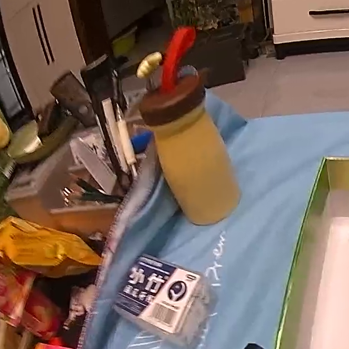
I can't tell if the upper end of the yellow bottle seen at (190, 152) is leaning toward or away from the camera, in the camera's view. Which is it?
toward
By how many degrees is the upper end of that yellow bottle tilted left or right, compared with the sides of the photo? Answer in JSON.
{"direction": "left", "degrees": 21}
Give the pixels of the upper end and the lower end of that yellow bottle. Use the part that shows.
(167, 83) and (219, 220)
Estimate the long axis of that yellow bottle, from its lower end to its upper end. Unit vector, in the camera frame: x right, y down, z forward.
x=-0.40, y=-0.77, z=-0.50
